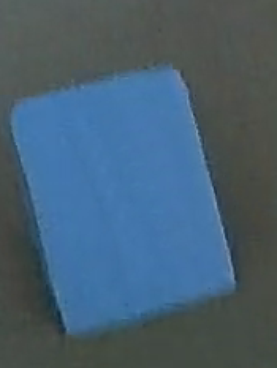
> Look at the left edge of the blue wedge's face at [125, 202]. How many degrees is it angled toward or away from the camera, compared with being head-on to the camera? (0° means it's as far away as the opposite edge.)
Toward the camera by 23 degrees.
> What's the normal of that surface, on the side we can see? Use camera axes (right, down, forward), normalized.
x=0.41, y=-0.07, z=-0.91
